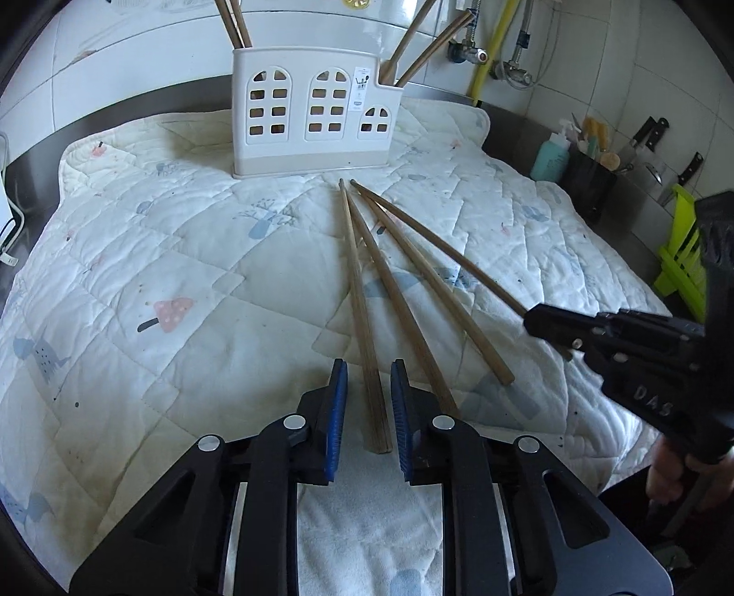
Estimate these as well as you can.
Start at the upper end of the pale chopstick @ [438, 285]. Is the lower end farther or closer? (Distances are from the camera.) closer
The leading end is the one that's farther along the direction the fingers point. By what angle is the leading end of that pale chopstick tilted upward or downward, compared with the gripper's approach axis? 35° up
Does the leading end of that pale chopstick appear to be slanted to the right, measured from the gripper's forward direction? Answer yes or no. no
